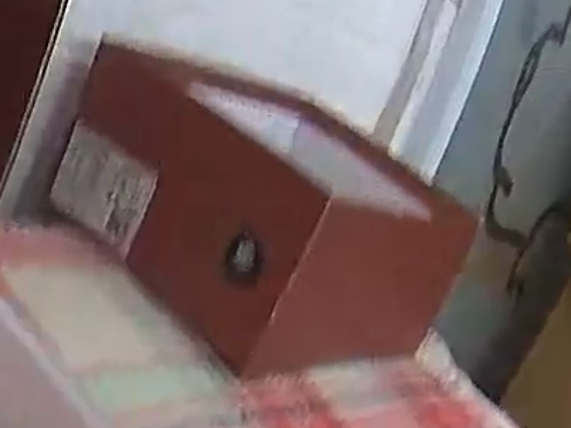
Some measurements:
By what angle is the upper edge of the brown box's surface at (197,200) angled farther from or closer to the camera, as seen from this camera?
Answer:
Farther by 2 degrees.
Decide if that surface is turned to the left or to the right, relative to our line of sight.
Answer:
Left.
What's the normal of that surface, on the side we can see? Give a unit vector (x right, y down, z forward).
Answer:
[-0.46, -0.03, -0.89]
